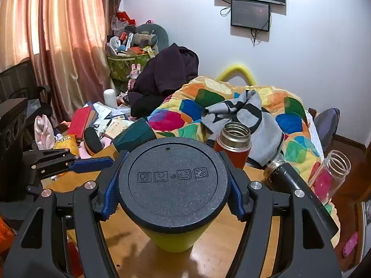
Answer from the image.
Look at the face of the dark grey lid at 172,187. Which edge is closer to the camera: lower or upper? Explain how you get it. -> Normal (right, down, forward): (0.04, -0.72, -0.69)
Result: the lower edge
